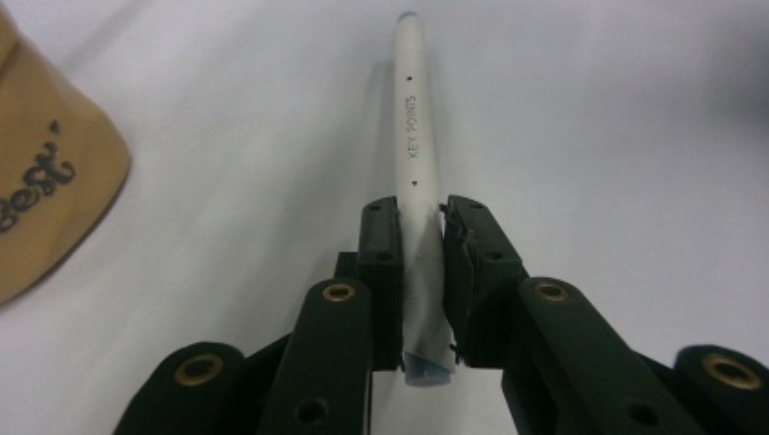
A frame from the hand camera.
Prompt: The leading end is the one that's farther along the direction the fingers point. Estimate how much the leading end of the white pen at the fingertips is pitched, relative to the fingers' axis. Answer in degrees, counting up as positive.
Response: 42

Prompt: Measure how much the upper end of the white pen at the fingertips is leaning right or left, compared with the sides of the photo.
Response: Left by 4 degrees.

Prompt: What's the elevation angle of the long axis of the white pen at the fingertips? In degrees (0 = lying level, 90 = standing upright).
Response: 4 degrees.

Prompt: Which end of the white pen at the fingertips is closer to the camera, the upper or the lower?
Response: Lower.

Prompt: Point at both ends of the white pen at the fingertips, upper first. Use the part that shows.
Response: <407, 11> and <432, 386>

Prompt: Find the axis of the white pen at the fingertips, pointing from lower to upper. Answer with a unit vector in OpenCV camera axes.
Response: (-0.01, -0.86, 0.51)

